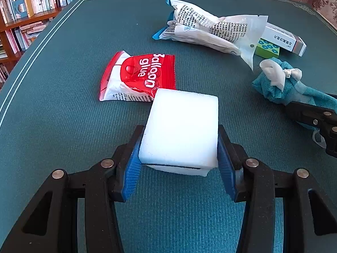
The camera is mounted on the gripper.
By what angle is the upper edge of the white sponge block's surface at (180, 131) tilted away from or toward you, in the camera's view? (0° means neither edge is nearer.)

22 degrees away.

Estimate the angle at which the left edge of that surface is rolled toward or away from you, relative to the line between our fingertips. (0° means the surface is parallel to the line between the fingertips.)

5 degrees toward.

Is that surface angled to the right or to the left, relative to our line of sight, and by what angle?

6 degrees right.

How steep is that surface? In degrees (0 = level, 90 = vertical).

6 degrees.

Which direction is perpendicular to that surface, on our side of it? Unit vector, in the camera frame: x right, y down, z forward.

[0.04, -0.39, -0.92]

